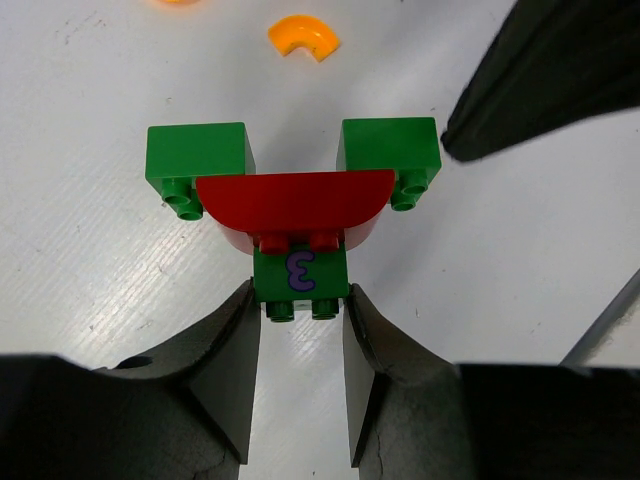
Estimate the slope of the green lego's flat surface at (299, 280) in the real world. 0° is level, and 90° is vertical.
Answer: 15°.
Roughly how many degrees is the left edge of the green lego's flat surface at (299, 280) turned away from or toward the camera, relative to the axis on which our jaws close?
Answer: 1° toward the camera.
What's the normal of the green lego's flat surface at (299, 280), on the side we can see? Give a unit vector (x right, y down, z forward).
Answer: (0.02, -0.18, -0.98)
